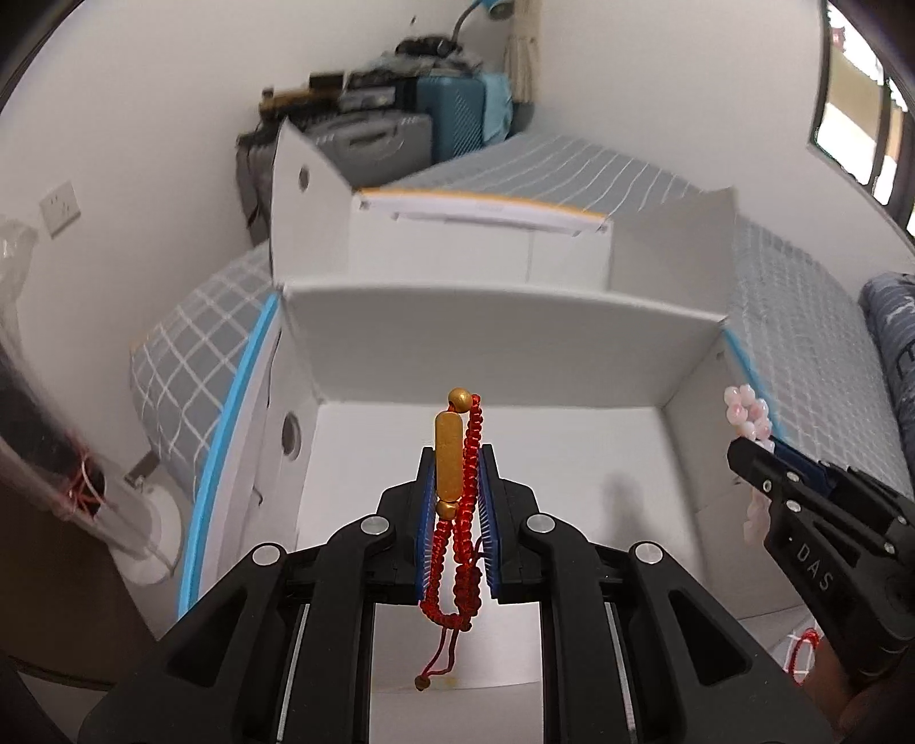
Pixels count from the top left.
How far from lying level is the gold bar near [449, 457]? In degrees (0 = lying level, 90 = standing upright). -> 23°
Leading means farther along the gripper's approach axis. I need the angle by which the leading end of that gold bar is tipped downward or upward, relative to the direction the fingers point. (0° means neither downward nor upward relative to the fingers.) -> Upward by 58°
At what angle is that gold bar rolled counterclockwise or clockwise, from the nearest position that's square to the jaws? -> Clockwise by 1°
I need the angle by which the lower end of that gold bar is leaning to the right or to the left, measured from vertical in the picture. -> To the left by 1°
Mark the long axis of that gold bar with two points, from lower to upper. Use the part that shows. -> [449, 502] and [450, 411]
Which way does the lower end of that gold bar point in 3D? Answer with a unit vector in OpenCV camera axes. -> (-0.01, 0.96, -0.29)
